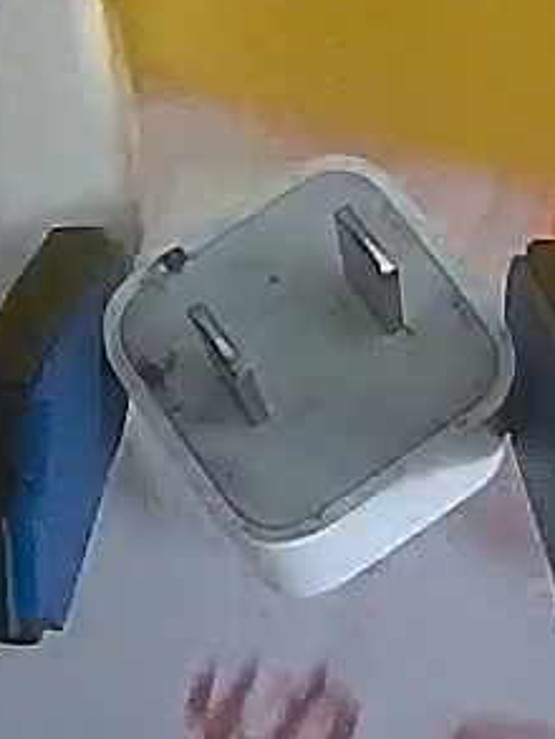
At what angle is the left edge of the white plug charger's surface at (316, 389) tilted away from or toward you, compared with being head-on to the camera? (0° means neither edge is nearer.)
6° away.

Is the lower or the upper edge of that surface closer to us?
Lower.

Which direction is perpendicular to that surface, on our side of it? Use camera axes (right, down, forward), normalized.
x=-0.12, y=-0.20, z=-0.97

